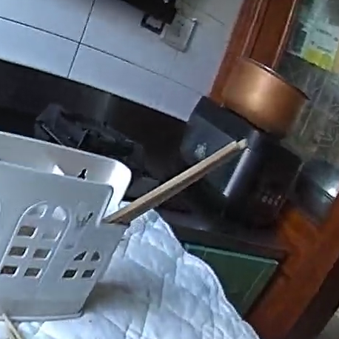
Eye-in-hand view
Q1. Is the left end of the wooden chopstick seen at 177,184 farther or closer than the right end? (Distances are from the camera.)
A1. Farther.

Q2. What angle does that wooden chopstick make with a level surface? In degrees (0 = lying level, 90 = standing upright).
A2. 59°.

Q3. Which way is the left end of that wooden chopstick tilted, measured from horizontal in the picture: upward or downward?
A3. Down.

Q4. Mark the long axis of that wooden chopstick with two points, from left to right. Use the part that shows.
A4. 105,227 and 246,140

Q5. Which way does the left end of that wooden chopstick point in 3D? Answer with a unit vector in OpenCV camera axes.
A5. x=-0.81, y=0.50, z=0.30

